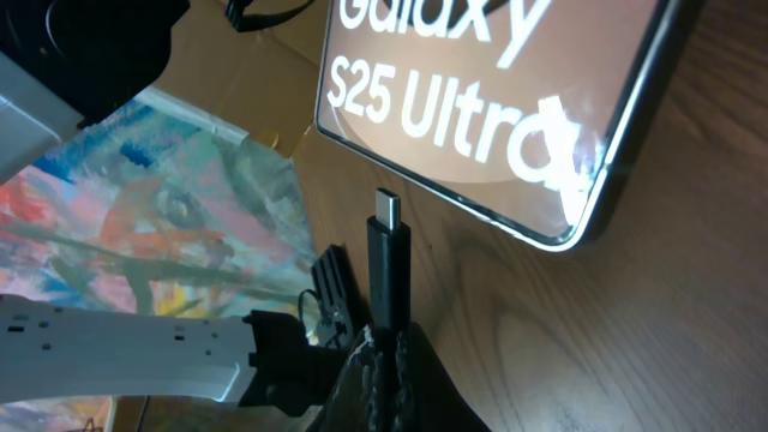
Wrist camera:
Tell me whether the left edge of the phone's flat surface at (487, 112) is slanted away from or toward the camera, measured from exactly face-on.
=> Away from the camera
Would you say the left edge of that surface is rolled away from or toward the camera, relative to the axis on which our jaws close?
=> Away from the camera
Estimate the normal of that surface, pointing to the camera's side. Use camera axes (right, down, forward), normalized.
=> x=-0.76, y=0.05, z=-0.64
